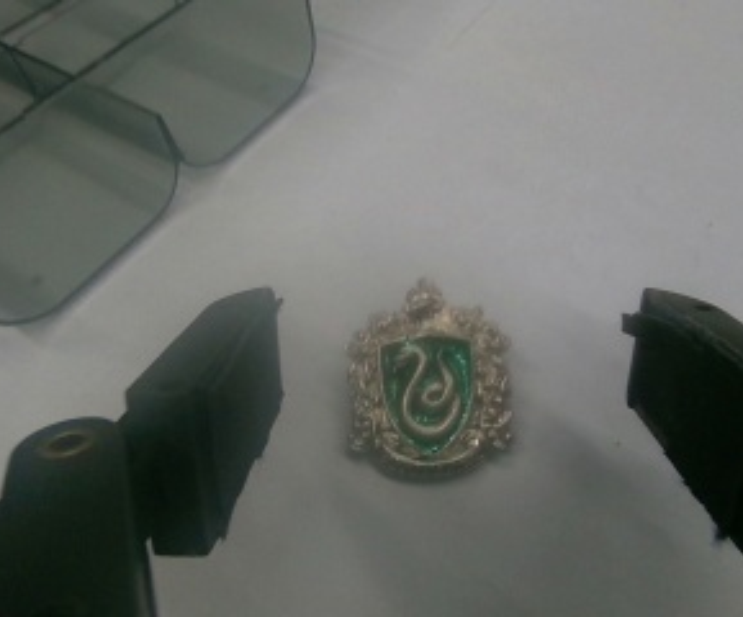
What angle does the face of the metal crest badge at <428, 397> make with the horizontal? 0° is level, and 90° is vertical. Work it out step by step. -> Normal (right, down, forward): x=-0.12, y=-0.38, z=-0.92
Up: x=-0.08, y=-0.53, z=-0.84
Result: 10°
